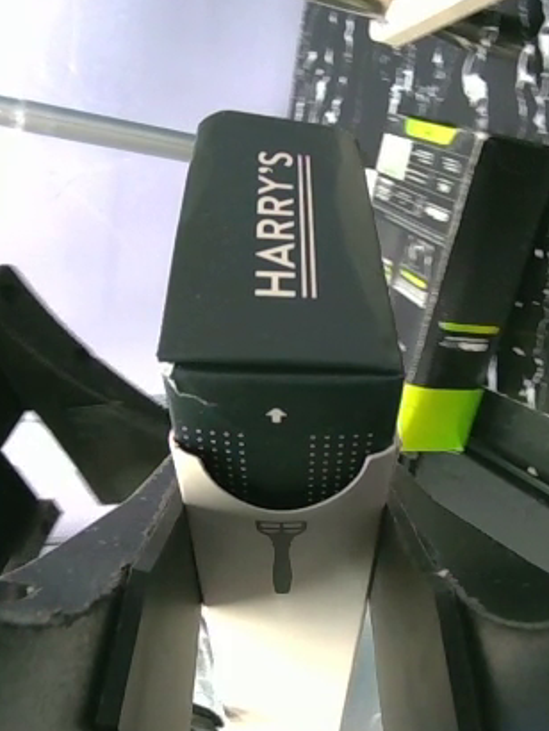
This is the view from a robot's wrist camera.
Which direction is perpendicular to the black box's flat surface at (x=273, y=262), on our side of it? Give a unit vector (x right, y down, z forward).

(0.06, -0.65, -0.75)

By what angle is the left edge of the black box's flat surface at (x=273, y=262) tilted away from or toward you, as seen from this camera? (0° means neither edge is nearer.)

toward me by 5°

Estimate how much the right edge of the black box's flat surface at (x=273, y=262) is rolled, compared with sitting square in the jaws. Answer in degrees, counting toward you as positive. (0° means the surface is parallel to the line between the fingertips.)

-5

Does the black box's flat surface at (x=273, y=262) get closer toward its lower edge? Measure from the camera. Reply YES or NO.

YES

